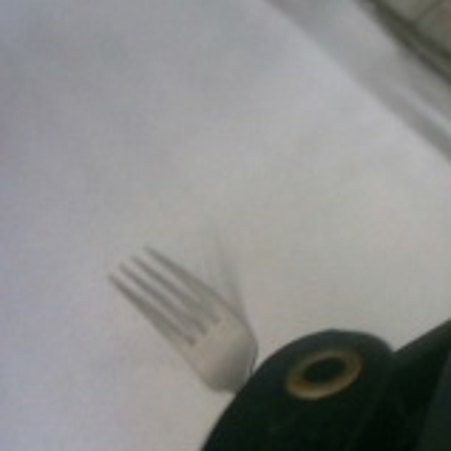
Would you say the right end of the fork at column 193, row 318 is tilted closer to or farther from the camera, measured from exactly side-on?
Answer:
Closer.
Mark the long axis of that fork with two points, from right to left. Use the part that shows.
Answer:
column 252, row 375 and column 131, row 259
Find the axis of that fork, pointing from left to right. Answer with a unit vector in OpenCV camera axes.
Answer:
(0.54, 0.52, -0.66)
